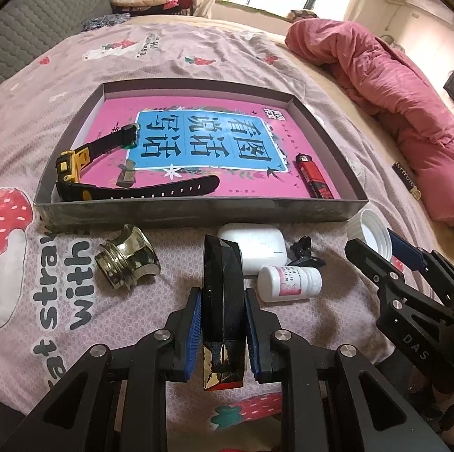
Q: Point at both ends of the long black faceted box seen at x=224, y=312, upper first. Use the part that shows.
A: x=220, y=234 and x=227, y=390
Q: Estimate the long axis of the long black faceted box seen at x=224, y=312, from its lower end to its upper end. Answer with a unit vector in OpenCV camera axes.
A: x=-0.05, y=-0.92, z=0.38
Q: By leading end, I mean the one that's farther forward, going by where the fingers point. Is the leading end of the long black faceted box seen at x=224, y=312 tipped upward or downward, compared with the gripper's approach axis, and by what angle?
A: Upward by 55 degrees.
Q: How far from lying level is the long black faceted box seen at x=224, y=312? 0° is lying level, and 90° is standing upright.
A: 7 degrees.
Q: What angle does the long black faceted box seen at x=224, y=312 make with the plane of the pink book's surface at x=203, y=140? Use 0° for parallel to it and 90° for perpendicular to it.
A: 8 degrees.
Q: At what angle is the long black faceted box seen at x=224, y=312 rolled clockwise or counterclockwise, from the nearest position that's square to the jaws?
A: Counterclockwise by 3 degrees.
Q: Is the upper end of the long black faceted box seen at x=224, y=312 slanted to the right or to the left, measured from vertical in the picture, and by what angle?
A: To the left by 3 degrees.
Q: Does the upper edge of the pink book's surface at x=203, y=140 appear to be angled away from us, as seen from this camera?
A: Yes.
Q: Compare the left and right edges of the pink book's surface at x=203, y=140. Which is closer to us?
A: The left edge.
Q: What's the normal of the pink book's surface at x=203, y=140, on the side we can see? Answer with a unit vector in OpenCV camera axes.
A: x=0.22, y=-0.50, z=-0.83
